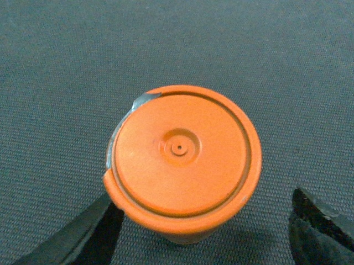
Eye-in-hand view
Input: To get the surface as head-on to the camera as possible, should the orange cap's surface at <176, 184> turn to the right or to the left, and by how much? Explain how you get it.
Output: Normal (right, down, forward): (-0.06, -0.42, -0.90)
Result: Turn it 4 degrees right.
